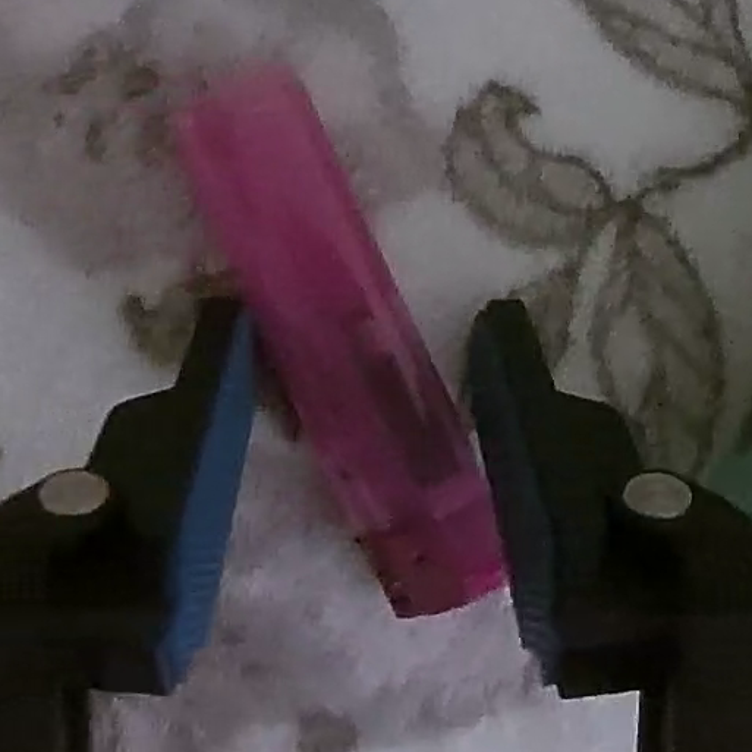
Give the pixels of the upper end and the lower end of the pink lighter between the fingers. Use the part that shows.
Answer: (220, 82) and (471, 601)
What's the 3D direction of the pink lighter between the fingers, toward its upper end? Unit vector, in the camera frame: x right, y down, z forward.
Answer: x=-0.43, y=-0.90, z=-0.06
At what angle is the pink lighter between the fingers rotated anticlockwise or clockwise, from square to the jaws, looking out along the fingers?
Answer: Anticlockwise by 29°.
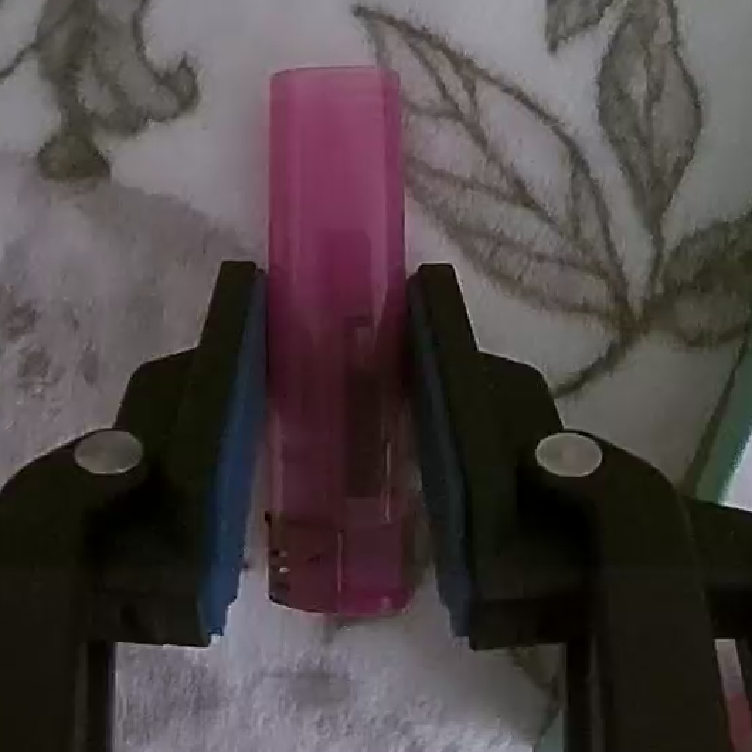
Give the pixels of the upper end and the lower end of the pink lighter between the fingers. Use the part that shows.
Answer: (332, 67) and (336, 615)
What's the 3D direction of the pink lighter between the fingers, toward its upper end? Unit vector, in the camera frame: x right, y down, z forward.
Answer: x=-0.01, y=-0.99, z=-0.13
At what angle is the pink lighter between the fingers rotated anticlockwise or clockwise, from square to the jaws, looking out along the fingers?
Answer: Anticlockwise by 1°.
